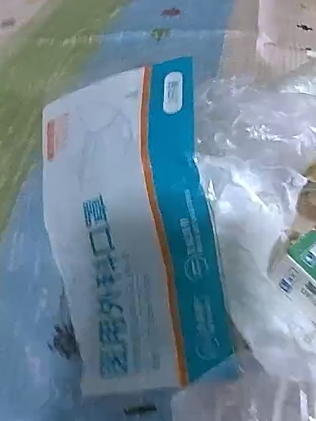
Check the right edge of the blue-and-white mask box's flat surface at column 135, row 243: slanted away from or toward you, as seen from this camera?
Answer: toward
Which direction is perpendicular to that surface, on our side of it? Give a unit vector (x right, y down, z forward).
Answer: x=-0.52, y=-0.14, z=-0.84
